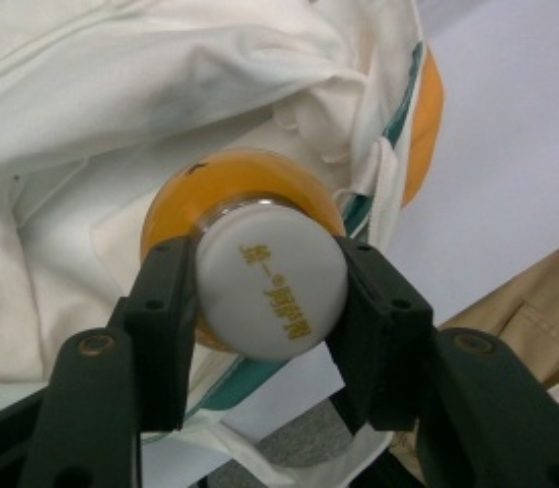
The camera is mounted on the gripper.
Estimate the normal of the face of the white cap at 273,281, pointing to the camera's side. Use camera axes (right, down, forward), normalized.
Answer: (0.14, 0.09, -0.99)
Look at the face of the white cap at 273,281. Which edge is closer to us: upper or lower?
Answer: upper
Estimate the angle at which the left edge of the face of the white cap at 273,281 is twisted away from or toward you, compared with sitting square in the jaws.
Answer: 0 degrees
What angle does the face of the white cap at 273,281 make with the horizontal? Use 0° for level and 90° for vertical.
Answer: 3 degrees
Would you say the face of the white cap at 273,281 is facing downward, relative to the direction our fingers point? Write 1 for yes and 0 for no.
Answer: 0
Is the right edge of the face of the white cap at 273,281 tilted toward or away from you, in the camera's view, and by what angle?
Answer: 7 degrees away
